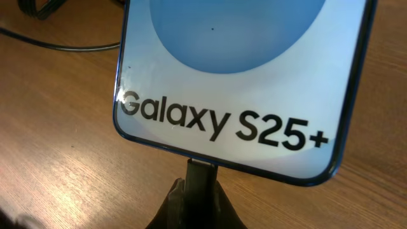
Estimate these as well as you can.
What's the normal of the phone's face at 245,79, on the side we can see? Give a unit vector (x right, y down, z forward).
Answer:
[-0.28, 0.02, -0.96]
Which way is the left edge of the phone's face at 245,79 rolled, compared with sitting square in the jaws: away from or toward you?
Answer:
away from me
